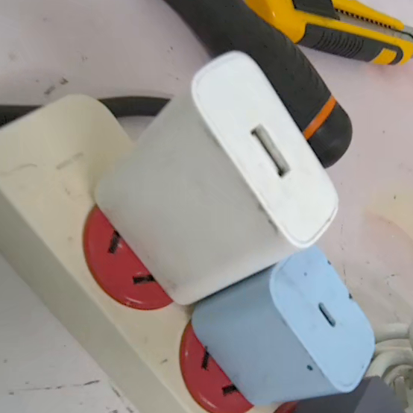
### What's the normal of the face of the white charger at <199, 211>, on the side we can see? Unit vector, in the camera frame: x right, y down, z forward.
[-0.60, 0.48, -0.64]

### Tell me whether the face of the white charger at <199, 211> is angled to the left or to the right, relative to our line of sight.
left

